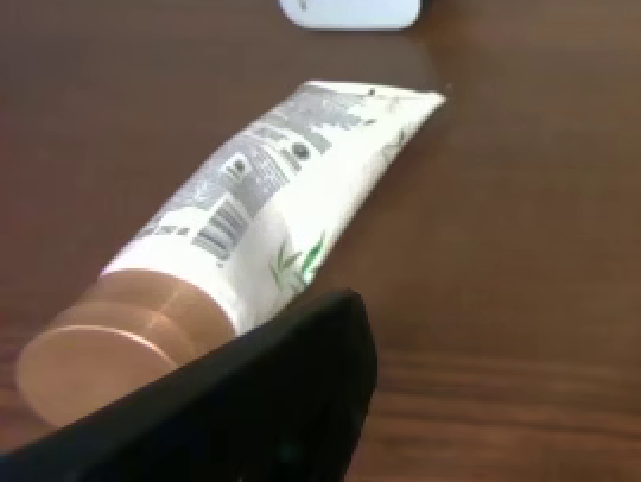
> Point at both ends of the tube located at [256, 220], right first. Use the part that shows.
[412, 69] and [46, 420]
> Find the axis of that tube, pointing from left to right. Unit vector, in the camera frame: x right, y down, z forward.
x=0.39, y=-0.52, z=0.76
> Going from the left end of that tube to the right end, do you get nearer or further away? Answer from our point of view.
further away
